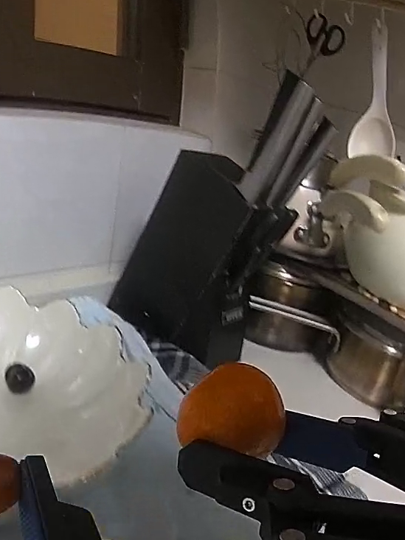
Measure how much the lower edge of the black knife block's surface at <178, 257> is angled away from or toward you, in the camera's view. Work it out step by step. Normal (right, down, forward): x=-0.60, y=0.11, z=-0.79
Result: Away by 7 deg.
